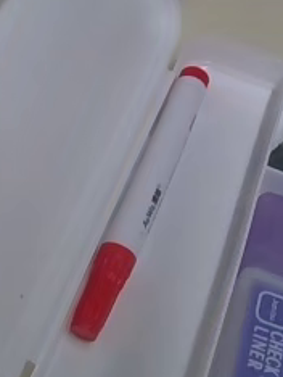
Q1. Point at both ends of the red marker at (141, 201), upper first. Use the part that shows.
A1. (200, 67) and (79, 338)

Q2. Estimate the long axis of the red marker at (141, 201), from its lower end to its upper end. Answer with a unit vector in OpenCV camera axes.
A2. x=0.34, y=-0.75, z=0.57

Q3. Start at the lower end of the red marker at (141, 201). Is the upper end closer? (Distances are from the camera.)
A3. no

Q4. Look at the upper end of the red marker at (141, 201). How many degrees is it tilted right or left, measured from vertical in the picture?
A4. right by 24°

